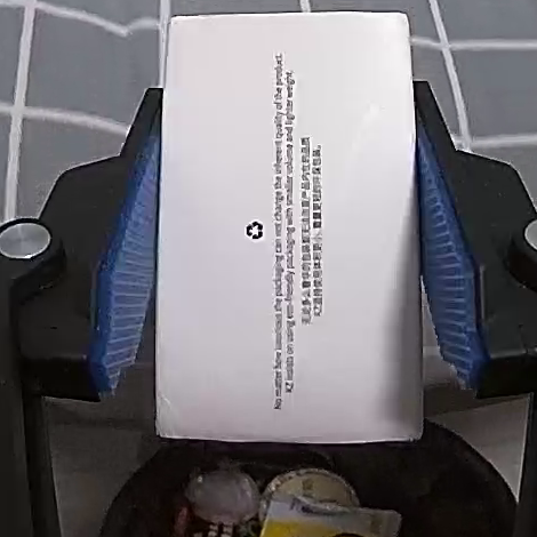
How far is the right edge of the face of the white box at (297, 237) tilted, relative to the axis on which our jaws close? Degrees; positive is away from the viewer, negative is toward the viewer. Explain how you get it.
Normal (right, down, forward): (-0.06, -0.03, -1.00)
Line between the fingertips: (1.00, 0.00, -0.01)
Result: -3
